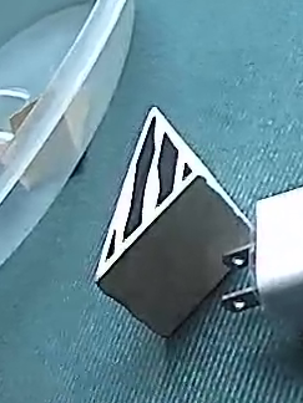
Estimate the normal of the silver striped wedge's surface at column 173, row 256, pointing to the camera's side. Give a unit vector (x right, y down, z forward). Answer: (0.31, 0.46, -0.83)
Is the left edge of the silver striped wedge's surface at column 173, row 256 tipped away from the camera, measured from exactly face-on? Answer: nope
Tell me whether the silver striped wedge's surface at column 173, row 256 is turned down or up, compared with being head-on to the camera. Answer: down
